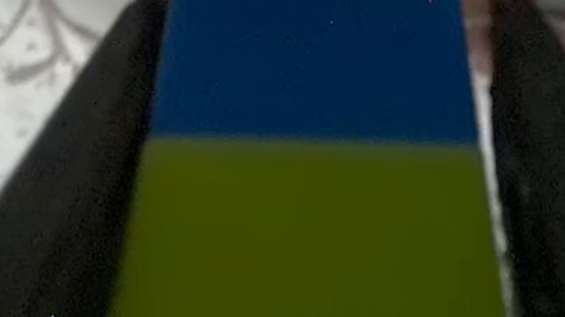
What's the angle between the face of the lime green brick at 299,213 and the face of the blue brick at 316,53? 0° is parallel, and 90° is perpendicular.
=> 3 degrees
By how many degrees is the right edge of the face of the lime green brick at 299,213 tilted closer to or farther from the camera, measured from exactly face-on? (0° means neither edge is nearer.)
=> 0 degrees
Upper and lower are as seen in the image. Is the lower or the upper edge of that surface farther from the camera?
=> Upper
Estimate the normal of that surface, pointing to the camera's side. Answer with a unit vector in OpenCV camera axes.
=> [-0.02, -0.40, -0.92]
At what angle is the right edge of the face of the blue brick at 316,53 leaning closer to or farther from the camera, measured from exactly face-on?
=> Farther by 2 degrees
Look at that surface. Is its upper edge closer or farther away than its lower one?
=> Farther away
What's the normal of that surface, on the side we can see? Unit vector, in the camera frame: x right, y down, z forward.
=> [0.00, -0.44, -0.90]
